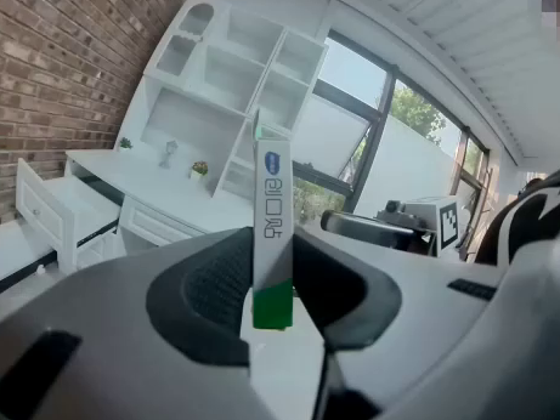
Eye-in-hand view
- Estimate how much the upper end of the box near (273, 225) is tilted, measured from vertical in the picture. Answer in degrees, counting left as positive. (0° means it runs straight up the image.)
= -1
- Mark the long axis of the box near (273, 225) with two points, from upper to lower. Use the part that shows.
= (274, 131) and (271, 330)
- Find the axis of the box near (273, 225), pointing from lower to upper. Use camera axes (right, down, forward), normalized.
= [0.00, -1.00, -0.03]
